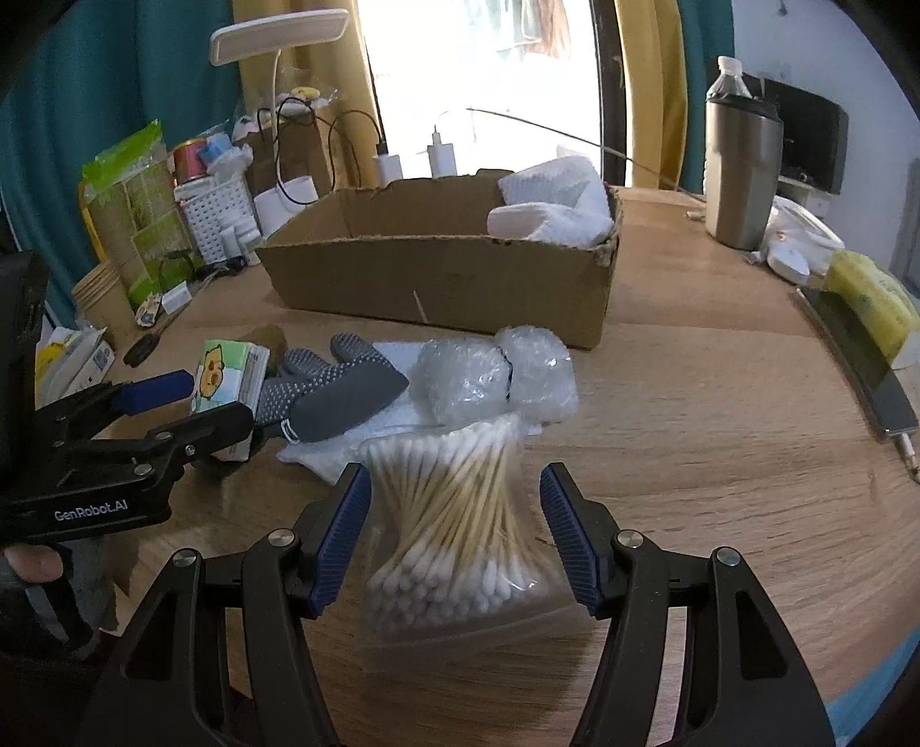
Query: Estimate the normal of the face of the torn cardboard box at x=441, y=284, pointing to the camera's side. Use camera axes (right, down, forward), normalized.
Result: x=-0.34, y=0.79, z=-0.51
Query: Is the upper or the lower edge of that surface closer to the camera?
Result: upper
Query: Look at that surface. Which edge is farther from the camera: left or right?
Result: left
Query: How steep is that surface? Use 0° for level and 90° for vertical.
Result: 81 degrees
